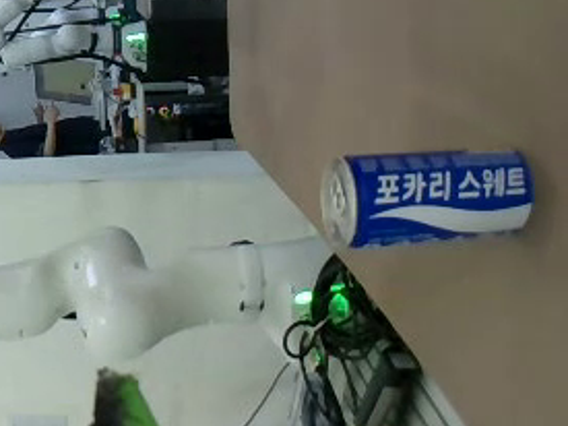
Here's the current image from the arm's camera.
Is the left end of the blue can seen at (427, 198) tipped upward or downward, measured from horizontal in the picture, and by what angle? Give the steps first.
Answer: Ends: left (322, 207); right (531, 188)
Result: 5 deg down
